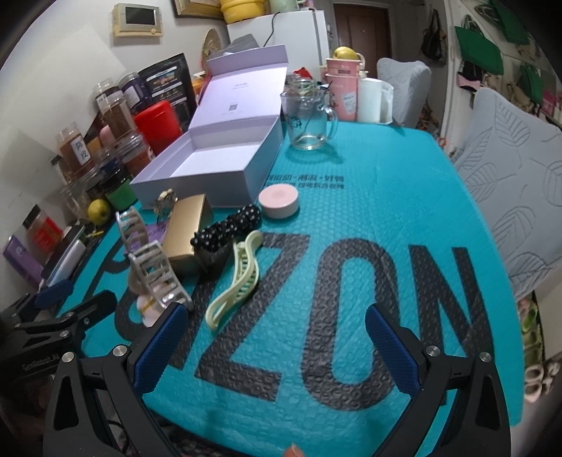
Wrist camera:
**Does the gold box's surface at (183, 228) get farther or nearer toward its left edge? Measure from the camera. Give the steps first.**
Normal (right, down, forward): (-0.13, -0.68, -0.72)
Result: farther

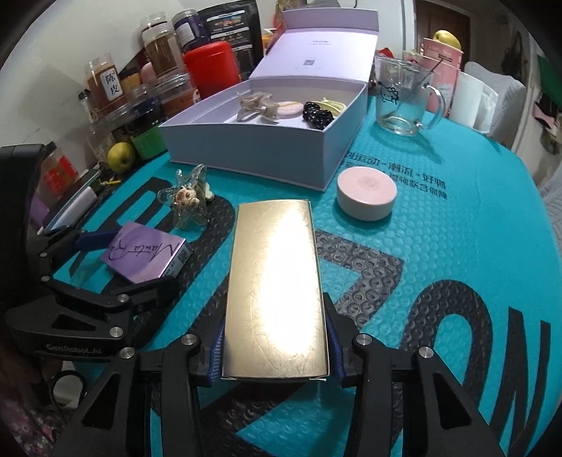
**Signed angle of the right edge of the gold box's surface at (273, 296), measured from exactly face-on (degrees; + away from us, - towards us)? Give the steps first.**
Normal (right, down, forward): (-0.07, -0.59, -0.81)
Result: -6

